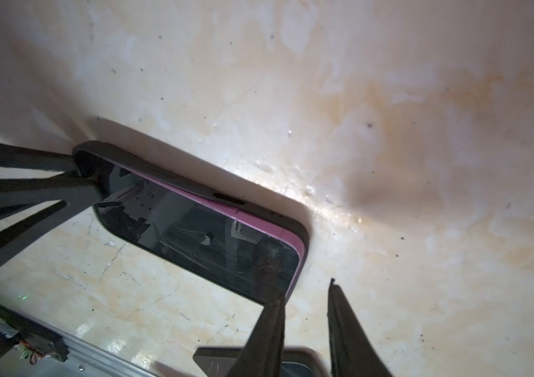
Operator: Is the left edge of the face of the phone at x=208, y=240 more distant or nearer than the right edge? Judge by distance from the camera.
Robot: more distant
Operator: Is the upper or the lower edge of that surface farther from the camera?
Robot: the lower edge
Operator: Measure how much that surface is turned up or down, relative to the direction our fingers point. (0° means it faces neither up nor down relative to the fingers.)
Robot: 2° down
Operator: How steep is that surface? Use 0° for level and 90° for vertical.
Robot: 1°
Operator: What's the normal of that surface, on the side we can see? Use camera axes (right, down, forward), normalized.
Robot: x=-0.38, y=0.48, z=-0.79
